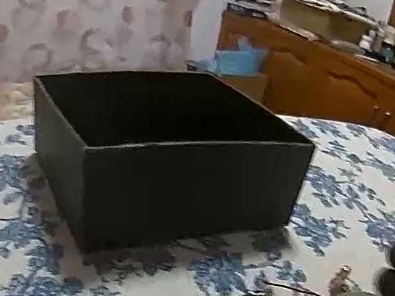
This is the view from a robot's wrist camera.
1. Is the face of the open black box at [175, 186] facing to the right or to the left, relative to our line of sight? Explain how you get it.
Normal (right, down, forward): [0.44, 0.44, -0.78]
Result: To the right.
